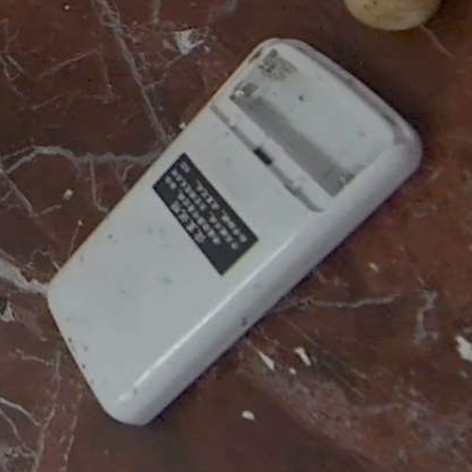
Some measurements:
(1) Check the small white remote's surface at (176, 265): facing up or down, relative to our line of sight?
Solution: up
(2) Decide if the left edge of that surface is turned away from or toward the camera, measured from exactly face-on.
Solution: away from the camera
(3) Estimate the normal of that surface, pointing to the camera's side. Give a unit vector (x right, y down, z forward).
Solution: [-0.54, -0.18, -0.82]
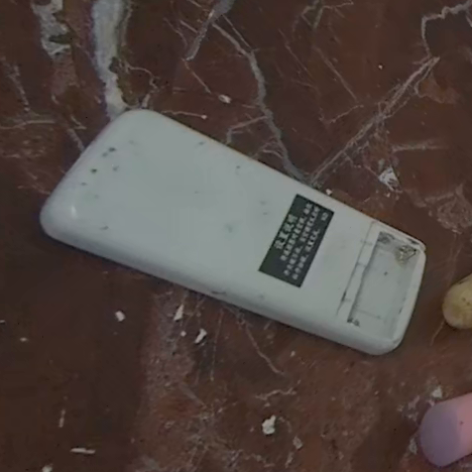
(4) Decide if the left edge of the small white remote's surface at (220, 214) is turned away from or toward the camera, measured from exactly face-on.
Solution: toward the camera
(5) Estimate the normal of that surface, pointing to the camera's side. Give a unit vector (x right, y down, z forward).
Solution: [0.41, -0.34, -0.84]
